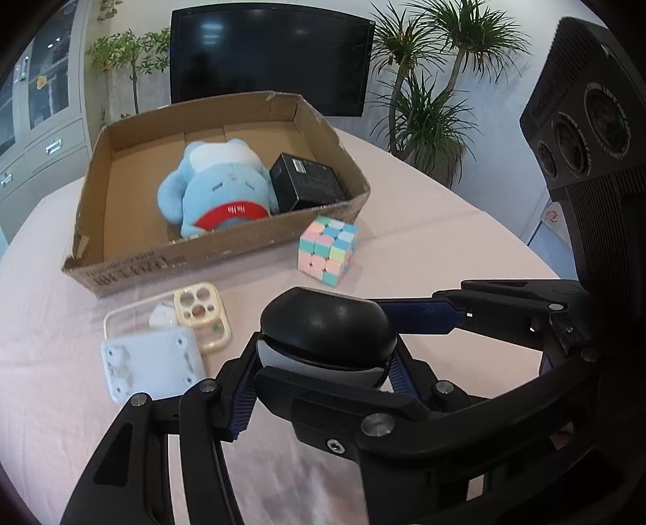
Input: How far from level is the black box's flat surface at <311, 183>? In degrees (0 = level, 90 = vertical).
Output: 28 deg.
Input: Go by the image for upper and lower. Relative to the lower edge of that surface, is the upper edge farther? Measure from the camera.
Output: Yes.
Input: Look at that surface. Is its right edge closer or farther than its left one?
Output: Farther.
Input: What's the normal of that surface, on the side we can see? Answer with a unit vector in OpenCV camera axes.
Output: [0.53, -0.52, -0.67]
